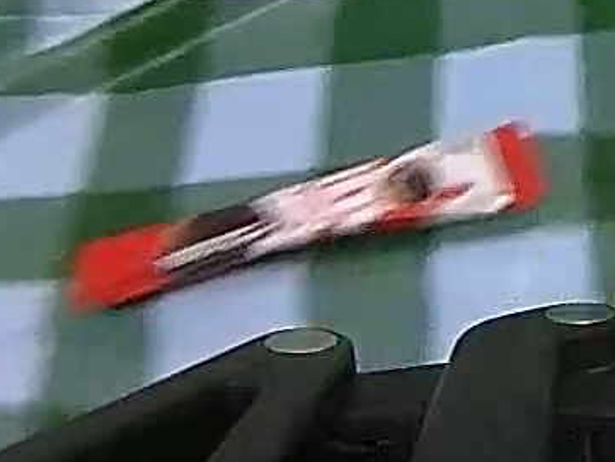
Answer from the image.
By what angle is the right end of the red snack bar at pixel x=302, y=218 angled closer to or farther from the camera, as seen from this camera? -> 12° closer to the camera.
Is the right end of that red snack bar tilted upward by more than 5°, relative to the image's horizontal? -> Yes.
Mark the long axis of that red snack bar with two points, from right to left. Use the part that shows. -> x=539, y=151 and x=67, y=282
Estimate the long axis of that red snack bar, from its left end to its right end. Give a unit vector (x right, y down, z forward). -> [0.94, -0.27, -0.19]
